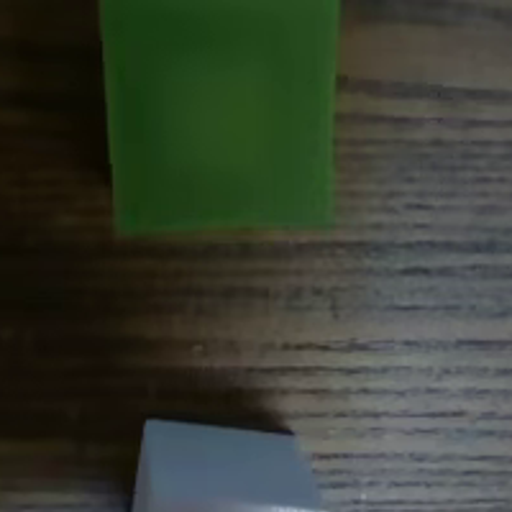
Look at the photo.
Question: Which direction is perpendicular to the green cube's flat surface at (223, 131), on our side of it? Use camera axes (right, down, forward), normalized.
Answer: [0.16, 0.23, -0.96]

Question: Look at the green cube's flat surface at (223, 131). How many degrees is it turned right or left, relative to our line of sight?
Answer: Right by 7°

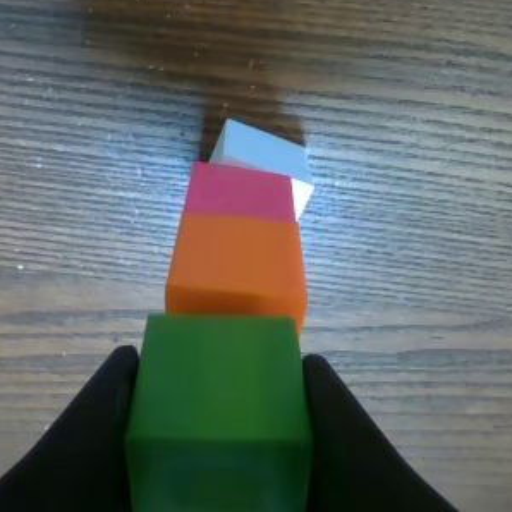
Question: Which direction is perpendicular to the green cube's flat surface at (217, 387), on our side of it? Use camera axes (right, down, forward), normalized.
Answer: [0.04, -0.74, -0.67]

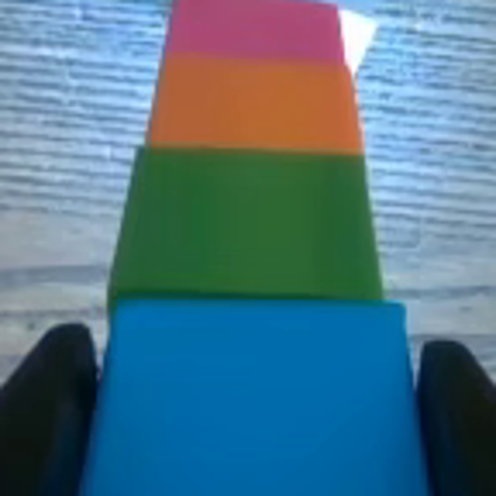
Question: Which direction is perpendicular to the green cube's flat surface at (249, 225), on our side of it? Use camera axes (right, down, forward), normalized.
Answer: [0.05, -0.83, -0.55]

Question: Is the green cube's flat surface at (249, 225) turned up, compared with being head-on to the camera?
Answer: Yes

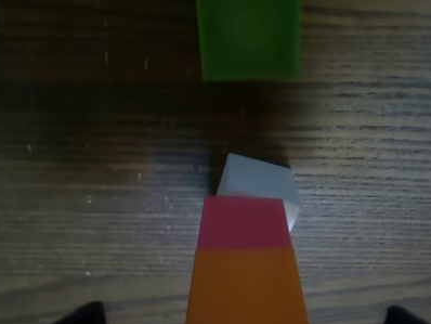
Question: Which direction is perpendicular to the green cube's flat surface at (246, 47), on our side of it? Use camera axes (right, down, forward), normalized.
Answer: [-0.03, 0.46, -0.89]

